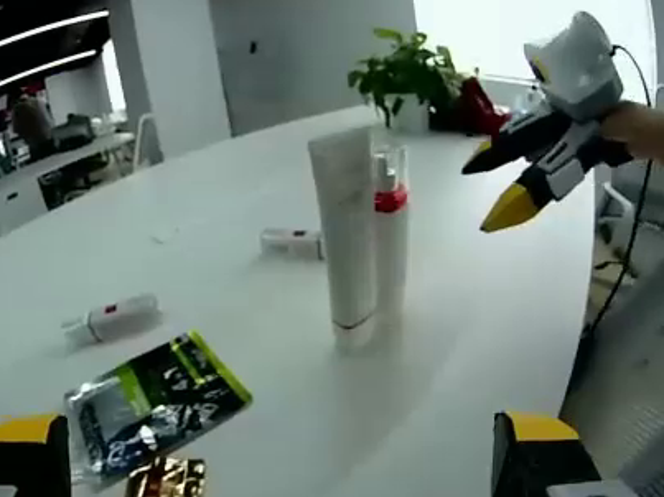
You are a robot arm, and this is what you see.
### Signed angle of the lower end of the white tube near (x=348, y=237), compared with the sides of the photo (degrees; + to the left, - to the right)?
-5

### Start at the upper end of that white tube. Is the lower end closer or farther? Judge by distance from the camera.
Farther.

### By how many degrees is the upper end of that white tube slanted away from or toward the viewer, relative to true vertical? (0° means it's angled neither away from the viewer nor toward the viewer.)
2 degrees away.

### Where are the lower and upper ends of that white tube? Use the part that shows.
(x=355, y=346) and (x=337, y=129)

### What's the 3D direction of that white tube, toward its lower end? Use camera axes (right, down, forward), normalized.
x=0.09, y=0.88, z=0.46

